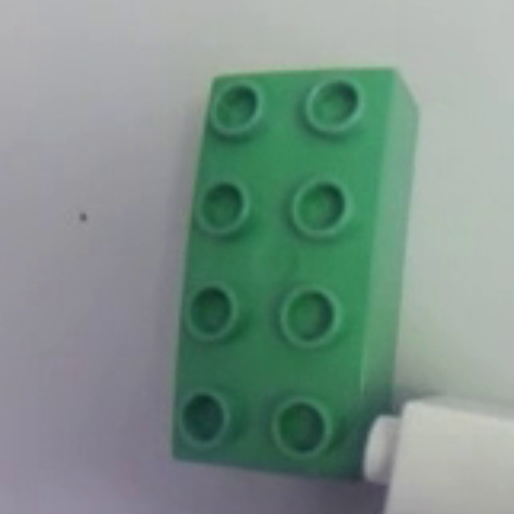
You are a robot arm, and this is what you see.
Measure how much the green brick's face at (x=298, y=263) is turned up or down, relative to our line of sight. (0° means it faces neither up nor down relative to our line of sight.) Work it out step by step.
Normal (right, down, forward): x=-0.42, y=-0.17, z=-0.89
Result: 10° up
